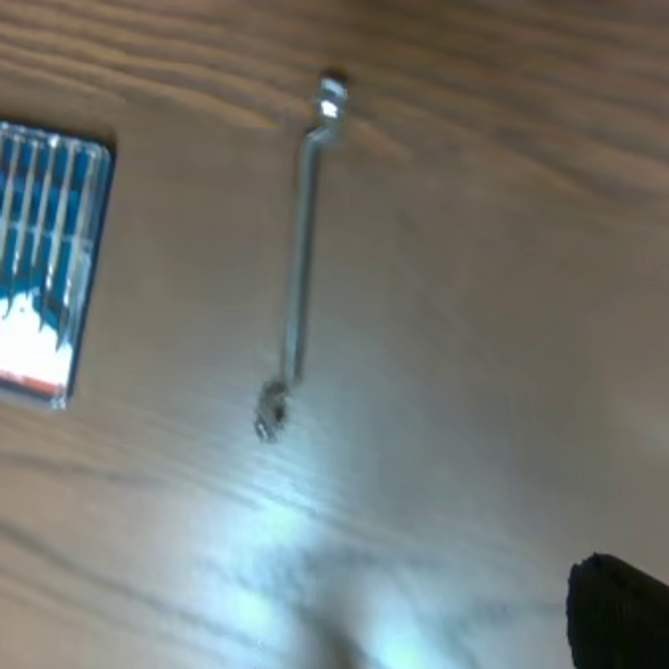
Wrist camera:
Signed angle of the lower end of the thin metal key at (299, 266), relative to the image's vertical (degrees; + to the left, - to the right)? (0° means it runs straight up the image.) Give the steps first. Ends: lower (277, 443); upper (324, 75)
Result: 7
